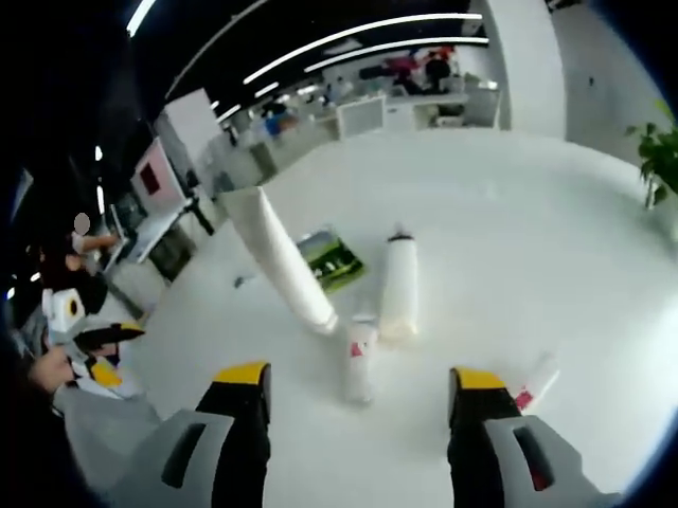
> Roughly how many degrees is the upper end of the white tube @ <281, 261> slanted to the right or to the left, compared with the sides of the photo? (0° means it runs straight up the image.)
left by 34°
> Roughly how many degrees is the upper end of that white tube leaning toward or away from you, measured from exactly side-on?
toward by 36°
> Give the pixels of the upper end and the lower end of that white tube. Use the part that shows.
<235, 188> and <332, 331>
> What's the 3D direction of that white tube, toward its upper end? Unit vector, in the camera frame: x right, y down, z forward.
x=-0.34, y=-0.73, z=-0.59
